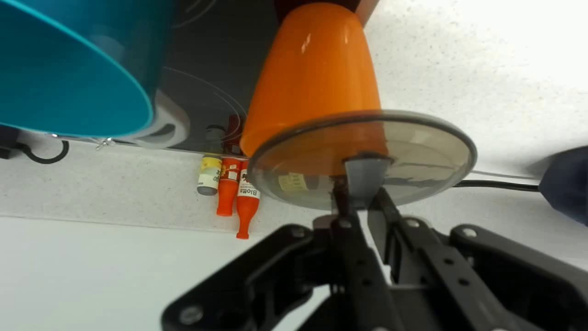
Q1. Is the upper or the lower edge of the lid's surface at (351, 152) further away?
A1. The lower edge

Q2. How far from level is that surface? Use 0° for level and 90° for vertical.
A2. 7 deg

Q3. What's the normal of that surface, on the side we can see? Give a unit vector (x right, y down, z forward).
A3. x=-0.03, y=0.91, z=-0.41

